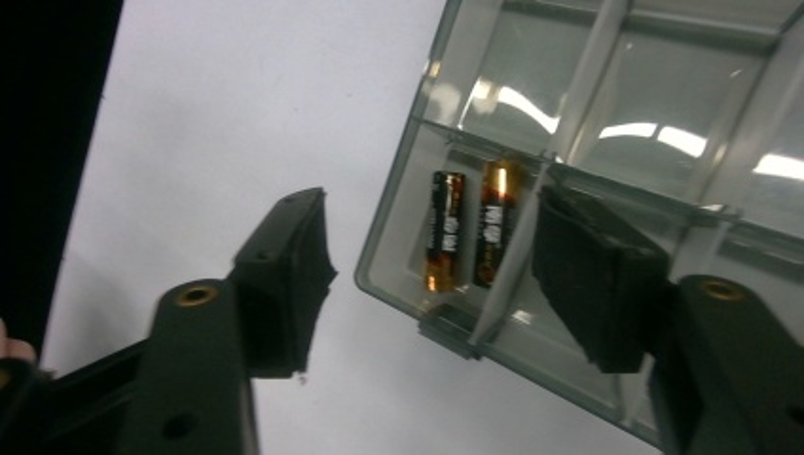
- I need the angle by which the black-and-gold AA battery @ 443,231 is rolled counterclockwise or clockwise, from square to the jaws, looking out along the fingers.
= 3 degrees CW
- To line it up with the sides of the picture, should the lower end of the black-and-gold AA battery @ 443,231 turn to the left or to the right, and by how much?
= turn it 4 degrees right
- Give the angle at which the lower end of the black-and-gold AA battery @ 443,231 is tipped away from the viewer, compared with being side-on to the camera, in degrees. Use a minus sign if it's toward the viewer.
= 6
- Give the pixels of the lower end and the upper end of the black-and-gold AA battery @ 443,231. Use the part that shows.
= 439,291 and 448,172
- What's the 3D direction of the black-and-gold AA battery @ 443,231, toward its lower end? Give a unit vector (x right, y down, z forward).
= [-0.06, 0.99, 0.09]
